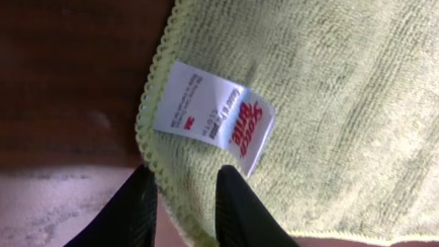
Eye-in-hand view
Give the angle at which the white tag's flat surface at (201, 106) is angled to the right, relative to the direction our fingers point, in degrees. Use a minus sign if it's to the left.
19

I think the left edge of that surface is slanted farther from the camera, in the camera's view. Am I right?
no

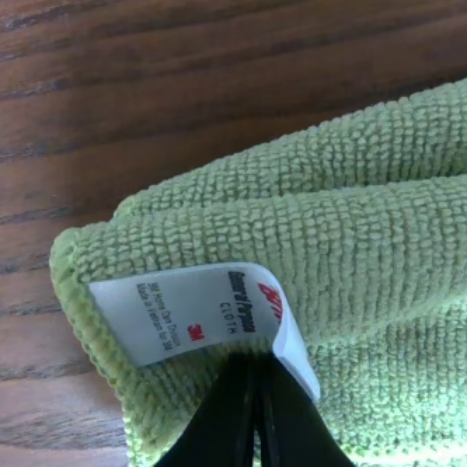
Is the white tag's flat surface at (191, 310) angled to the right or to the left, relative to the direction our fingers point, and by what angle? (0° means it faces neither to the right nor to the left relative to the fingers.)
to the right by 4°

